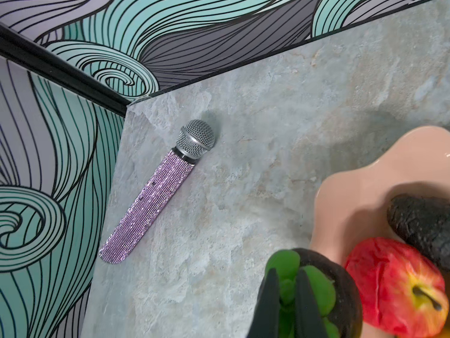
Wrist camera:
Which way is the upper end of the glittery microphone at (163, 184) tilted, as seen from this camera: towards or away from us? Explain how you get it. Ends: upper (206, 123); lower (108, 262)
Axis, lower to upper (right, down, forward): [0.57, -0.79, -0.21]
Result: towards
